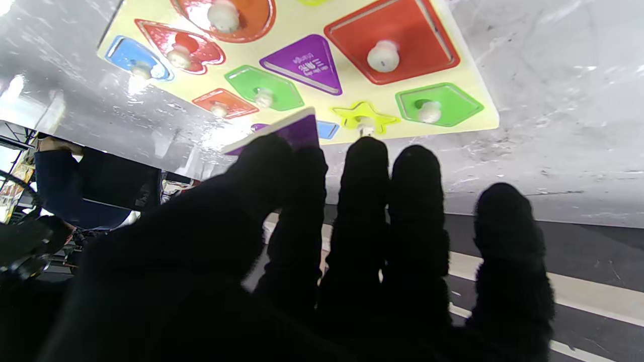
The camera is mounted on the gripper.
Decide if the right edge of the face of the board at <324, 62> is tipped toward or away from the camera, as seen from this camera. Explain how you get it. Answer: Normal (right, down, forward): x=-0.22, y=0.95, z=-0.23
Result: Toward
